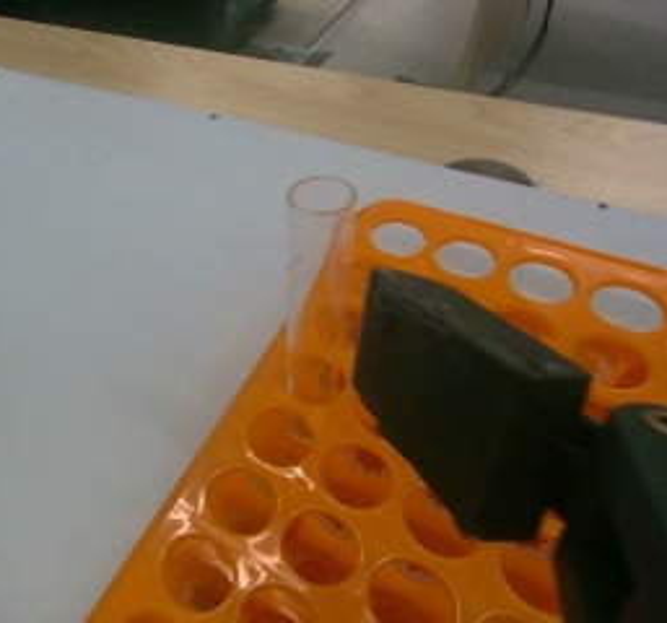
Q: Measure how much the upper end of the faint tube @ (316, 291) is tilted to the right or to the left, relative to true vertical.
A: 2 deg to the left.
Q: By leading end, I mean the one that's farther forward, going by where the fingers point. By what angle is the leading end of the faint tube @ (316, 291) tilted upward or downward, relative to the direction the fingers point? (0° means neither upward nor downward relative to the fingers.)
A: 58 deg downward.
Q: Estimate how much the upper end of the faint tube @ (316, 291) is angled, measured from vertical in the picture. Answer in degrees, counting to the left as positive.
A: -4
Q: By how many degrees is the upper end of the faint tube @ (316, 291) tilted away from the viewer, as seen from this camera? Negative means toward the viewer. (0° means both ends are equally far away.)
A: -52
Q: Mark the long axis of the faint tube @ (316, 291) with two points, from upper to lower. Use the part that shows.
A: (325, 177) and (308, 402)
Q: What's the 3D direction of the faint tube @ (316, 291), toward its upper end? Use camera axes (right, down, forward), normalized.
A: (0.07, -0.62, -0.78)
